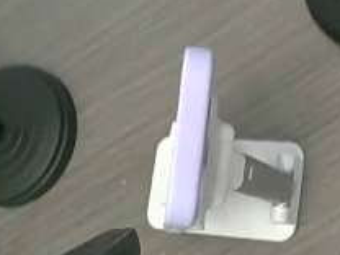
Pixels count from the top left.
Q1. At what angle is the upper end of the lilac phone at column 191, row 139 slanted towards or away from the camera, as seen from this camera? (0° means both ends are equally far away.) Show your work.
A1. Ends: upper column 200, row 47; lower column 181, row 230
Axis, lower to upper (right, down, forward): x=0.11, y=-0.98, z=0.14
Result: 7° away

